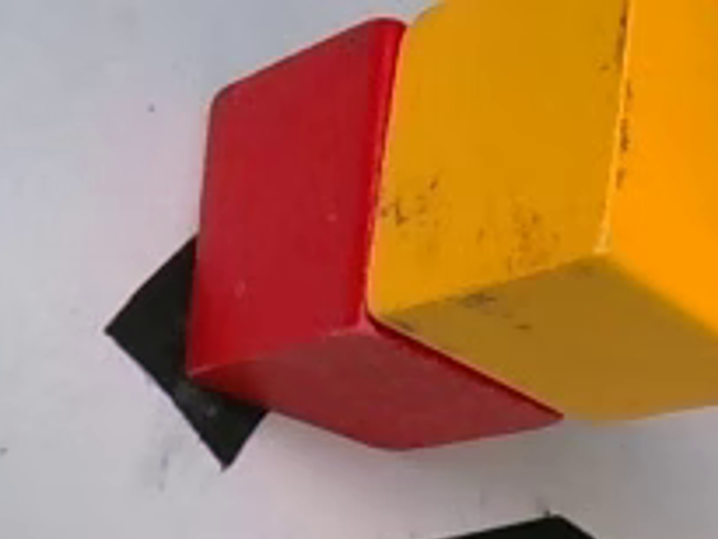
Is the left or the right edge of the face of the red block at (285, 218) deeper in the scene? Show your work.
Normal (right, down, forward): x=-0.77, y=-0.31, z=-0.56
Result: left
